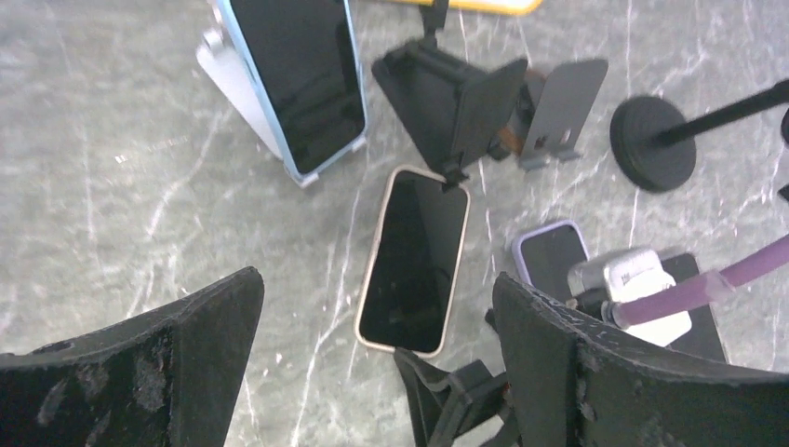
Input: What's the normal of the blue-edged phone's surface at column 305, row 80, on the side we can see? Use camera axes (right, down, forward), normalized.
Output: [0.72, 0.54, -0.44]
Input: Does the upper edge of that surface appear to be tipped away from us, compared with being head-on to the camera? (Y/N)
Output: N
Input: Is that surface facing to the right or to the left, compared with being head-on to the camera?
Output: to the right
